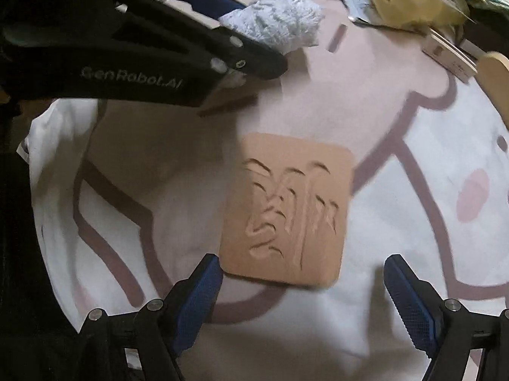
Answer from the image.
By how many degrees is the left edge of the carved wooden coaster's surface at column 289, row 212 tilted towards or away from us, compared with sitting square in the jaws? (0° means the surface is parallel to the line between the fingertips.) towards by 5°
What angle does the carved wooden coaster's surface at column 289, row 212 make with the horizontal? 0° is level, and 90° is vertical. 1°
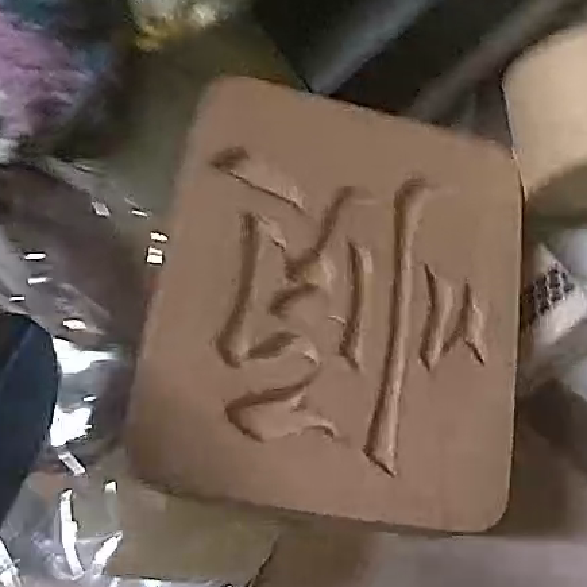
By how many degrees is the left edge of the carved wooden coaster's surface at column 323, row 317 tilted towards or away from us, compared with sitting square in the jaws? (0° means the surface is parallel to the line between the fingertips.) towards by 14°
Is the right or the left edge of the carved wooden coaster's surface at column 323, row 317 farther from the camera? right
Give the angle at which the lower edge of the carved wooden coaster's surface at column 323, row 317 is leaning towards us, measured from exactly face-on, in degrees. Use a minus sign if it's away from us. 11
